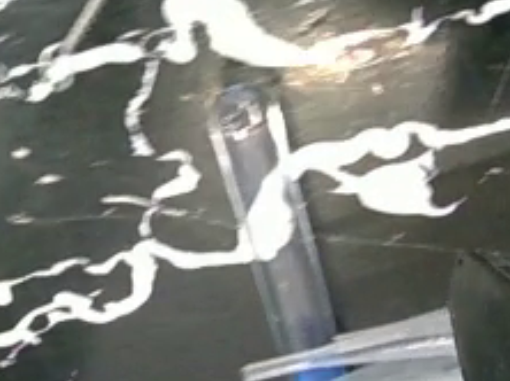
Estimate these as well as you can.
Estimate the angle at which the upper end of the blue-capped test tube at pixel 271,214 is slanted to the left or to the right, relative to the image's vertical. To the left by 17°
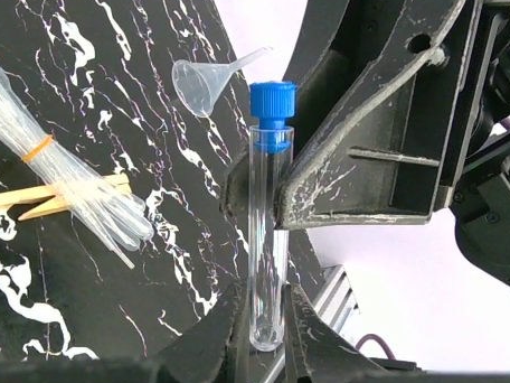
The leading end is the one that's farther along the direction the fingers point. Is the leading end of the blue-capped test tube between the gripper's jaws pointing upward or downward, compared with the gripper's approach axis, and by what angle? Upward by 64°
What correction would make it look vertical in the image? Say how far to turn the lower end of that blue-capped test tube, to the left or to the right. Turn it to the right by 1°
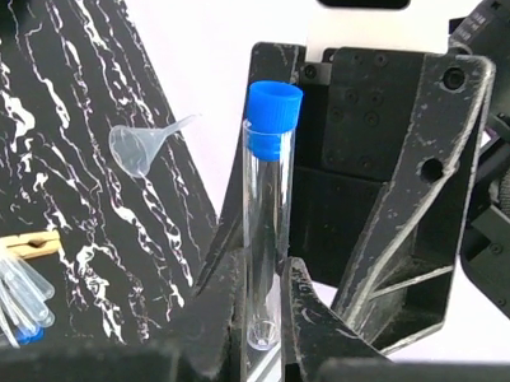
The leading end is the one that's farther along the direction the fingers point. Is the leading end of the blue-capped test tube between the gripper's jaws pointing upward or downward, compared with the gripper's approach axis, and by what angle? Upward by 71°
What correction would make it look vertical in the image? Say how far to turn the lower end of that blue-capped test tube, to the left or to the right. Turn it to the right by 2°
